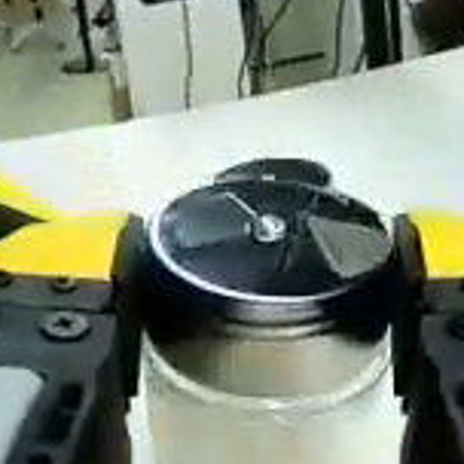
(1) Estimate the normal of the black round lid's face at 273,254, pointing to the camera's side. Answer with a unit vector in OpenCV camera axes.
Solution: (0.03, -0.79, -0.61)
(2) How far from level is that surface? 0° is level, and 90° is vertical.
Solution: 13°.
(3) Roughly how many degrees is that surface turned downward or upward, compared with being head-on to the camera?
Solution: 50° up.
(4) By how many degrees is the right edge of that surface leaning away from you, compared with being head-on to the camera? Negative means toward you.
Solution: 5
